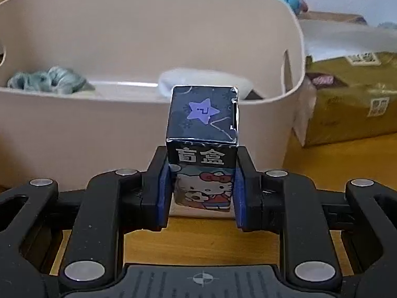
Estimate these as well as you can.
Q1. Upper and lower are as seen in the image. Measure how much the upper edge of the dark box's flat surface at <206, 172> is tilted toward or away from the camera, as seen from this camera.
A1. 53 degrees toward the camera.

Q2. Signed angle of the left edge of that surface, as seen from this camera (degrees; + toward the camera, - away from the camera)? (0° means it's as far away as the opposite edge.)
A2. -5

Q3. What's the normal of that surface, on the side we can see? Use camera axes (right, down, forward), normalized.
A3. x=-0.07, y=0.76, z=-0.64

